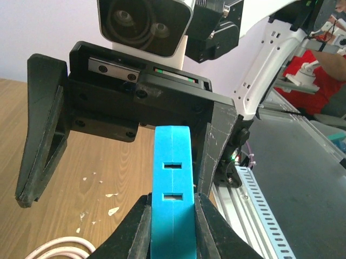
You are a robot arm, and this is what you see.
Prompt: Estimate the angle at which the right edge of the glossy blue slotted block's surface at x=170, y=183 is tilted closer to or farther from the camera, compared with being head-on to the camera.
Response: 0 degrees

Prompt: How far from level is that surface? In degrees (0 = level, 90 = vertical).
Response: 26 degrees

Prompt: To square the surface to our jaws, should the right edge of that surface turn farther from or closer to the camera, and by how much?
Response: turn it 2 degrees closer to the camera

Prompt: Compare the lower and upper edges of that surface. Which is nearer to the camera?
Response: lower

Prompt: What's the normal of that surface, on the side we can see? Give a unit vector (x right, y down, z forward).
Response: x=0.02, y=-0.53, z=-0.85

